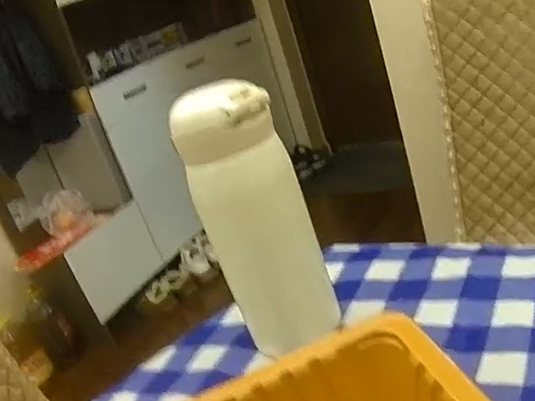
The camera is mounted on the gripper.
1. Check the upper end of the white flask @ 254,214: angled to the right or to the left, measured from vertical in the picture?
Left
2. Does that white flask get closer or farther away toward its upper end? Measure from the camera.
Closer
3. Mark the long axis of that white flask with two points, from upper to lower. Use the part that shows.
211,82 and 301,347
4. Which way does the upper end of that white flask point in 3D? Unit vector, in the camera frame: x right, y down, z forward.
x=-0.29, y=-0.89, z=-0.34
